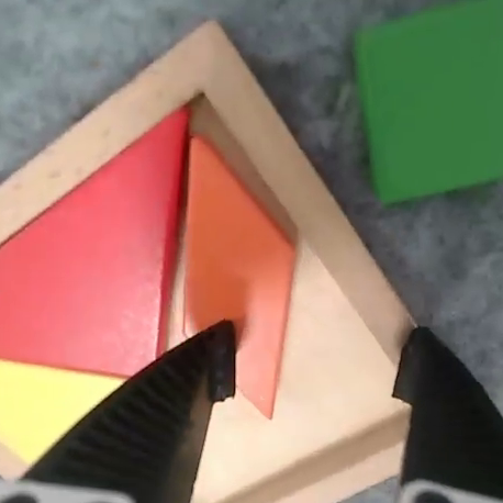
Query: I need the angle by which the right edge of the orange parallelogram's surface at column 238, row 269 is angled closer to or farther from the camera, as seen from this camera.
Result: closer by 9 degrees
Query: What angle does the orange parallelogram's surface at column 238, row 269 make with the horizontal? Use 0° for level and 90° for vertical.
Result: 2 degrees
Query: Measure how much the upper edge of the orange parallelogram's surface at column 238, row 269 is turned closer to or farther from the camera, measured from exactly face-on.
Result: closer by 26 degrees
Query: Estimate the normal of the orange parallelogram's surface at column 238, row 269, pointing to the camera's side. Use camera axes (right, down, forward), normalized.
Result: x=-0.13, y=0.40, z=-0.91
